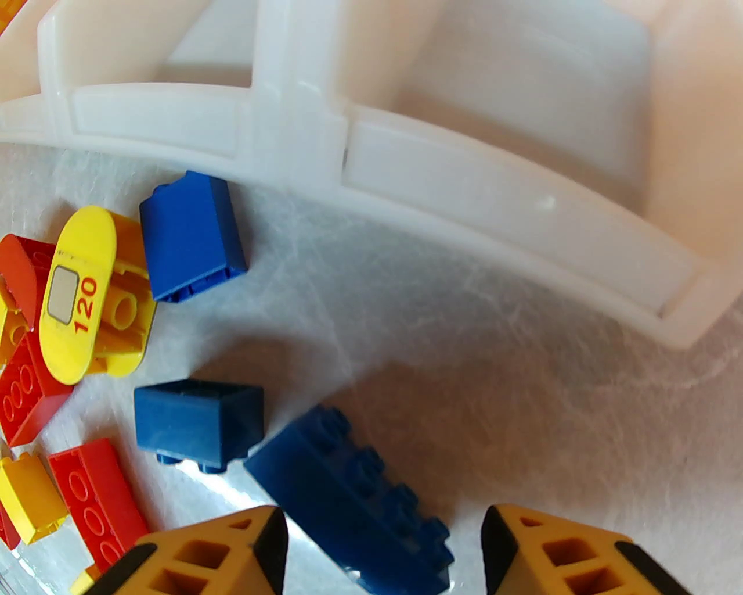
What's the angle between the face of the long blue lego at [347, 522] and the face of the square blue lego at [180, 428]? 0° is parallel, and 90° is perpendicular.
2°
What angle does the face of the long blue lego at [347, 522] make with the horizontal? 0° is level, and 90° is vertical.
4°
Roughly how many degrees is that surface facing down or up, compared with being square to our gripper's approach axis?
31° up
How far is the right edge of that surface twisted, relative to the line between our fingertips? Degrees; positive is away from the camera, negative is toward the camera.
-3
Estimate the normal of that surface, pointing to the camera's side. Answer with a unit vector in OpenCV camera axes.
x=-0.06, y=-0.13, z=-0.99
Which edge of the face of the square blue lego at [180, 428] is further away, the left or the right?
the left edge
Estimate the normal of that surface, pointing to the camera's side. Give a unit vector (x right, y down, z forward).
x=-0.09, y=-0.11, z=-0.99
